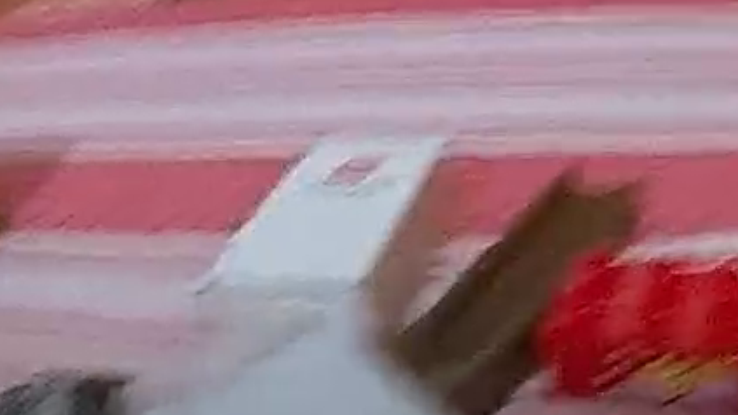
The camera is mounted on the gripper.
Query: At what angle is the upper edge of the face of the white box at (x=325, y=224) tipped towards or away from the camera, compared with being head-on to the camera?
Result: 59 deg away
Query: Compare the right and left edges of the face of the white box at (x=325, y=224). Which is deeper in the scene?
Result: Left
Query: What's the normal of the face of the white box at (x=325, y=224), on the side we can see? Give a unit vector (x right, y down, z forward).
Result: x=-0.16, y=-0.85, z=-0.50
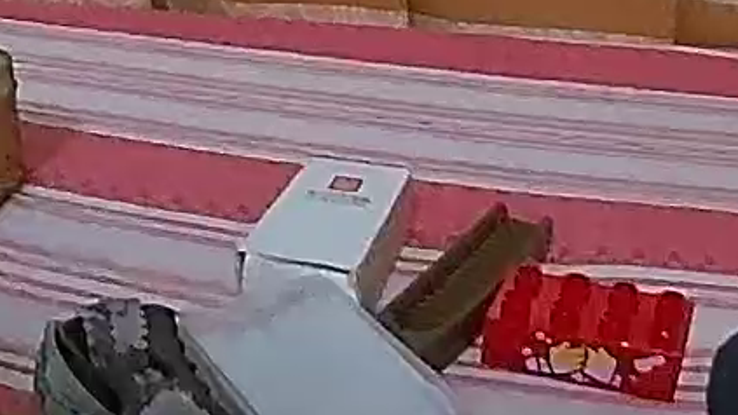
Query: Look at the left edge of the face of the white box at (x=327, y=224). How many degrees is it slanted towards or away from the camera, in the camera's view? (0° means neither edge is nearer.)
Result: 2 deg towards
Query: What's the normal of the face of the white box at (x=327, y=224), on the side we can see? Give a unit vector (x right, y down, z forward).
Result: x=0.03, y=-0.87, z=-0.49
